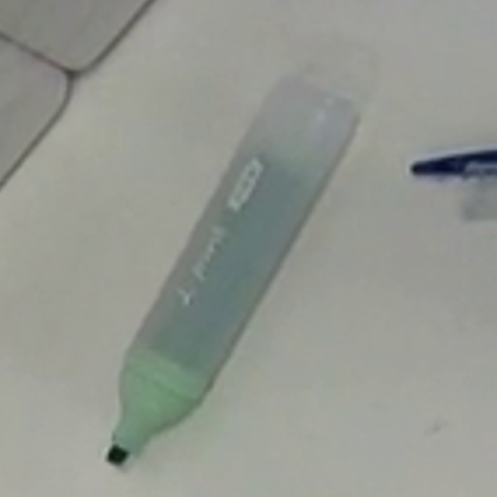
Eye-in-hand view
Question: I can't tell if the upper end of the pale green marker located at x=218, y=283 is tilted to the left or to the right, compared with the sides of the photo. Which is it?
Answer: right

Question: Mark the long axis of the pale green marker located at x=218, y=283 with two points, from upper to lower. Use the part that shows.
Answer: x=329, y=87 and x=116, y=463

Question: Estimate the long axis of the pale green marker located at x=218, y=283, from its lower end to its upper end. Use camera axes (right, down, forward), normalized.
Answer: (0.47, -0.88, 0.01)

